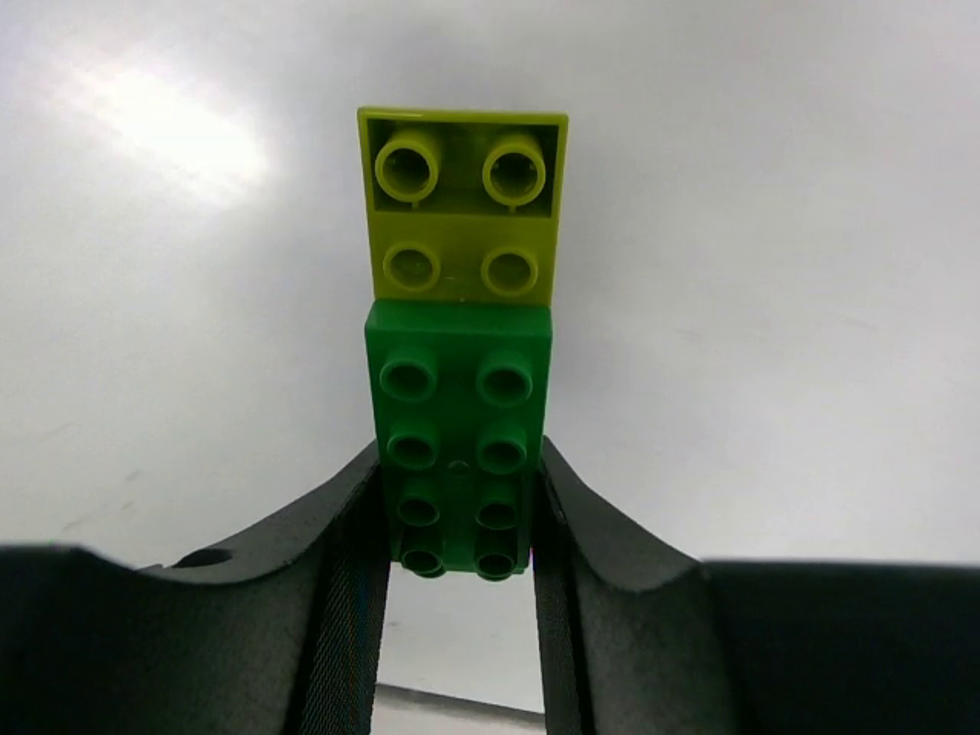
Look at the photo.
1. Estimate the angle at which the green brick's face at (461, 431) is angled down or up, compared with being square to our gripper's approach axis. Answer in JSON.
{"direction": "up", "degrees": 18}
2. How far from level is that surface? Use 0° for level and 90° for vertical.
10 degrees
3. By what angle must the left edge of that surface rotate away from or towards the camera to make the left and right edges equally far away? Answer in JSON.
{"turn": "towards", "degrees": 3}
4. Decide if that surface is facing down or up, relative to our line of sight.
down
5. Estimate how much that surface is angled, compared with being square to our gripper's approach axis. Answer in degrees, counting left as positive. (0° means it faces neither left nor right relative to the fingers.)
-1
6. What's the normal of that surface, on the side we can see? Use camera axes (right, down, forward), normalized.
[0.00, 0.53, -0.85]
